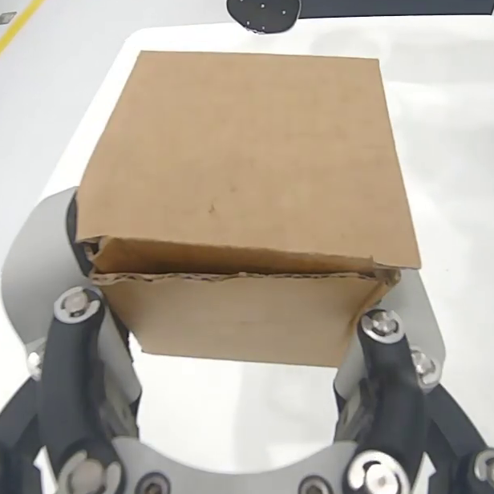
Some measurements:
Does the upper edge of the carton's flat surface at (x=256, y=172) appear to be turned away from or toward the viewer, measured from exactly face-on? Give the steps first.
Normal (right, down, forward): [0.02, -0.52, -0.86]
Result: Away.

